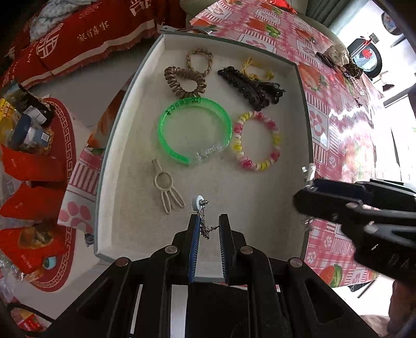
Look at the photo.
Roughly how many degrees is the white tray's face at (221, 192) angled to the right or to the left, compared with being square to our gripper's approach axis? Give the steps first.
Normal (right, down, forward): (0.12, -0.18, -0.98)
Fingers: (0.00, -0.21, 0.98)
Result: right by 7°
